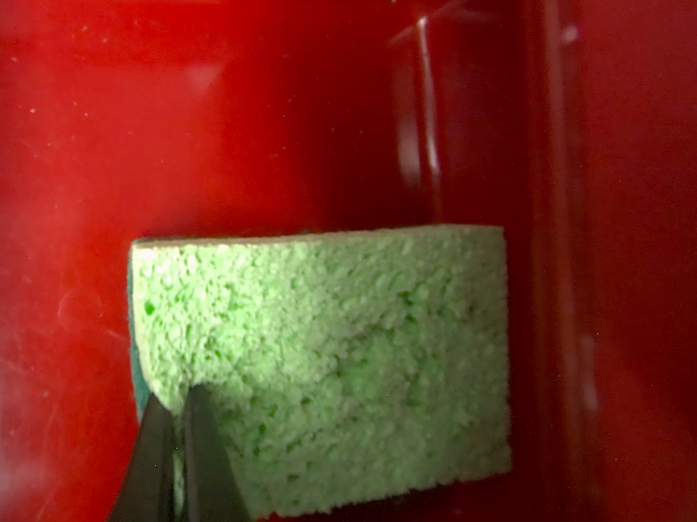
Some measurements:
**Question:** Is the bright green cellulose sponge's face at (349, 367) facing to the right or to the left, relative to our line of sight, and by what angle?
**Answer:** Right by 37 degrees

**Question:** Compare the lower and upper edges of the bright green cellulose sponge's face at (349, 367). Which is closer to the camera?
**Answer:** Upper

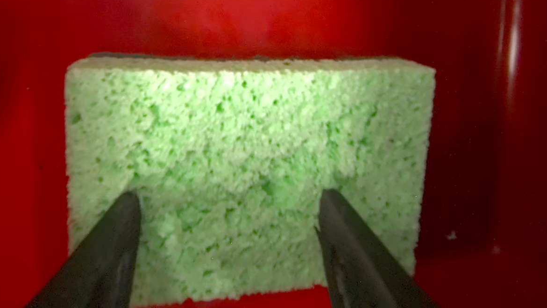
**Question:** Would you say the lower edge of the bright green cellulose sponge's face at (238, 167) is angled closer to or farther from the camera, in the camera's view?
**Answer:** Farther

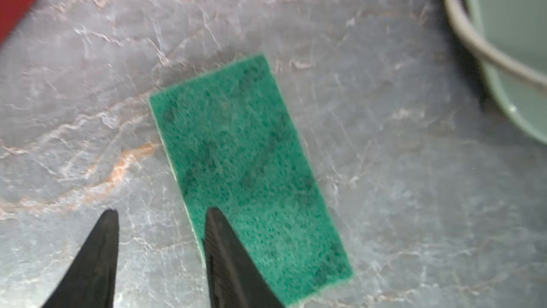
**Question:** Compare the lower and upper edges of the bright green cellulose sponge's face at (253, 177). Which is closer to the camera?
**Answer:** Upper

